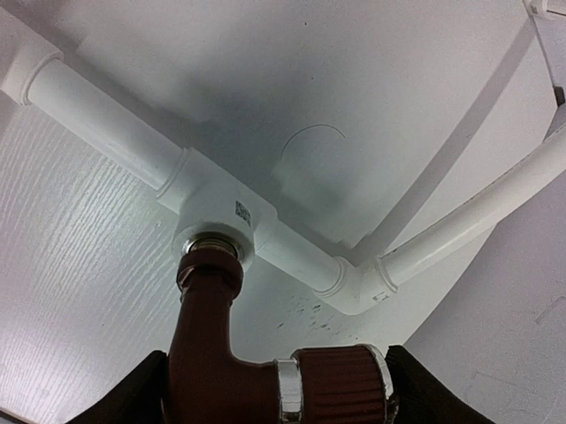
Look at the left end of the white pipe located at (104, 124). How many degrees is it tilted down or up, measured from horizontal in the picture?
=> 36 deg up
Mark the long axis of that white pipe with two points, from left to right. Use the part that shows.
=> (36, 75) and (171, 172)
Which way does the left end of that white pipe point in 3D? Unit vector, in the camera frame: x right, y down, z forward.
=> [-0.72, -0.53, -0.45]
